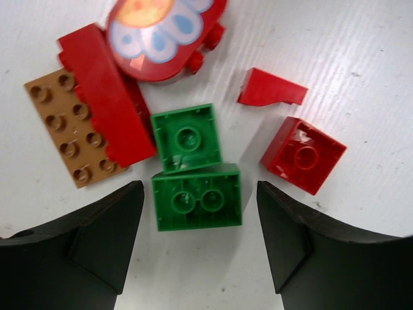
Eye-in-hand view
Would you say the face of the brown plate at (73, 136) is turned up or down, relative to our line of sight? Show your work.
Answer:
Normal (right, down, forward): [-0.01, 0.23, -0.97]
Result: down
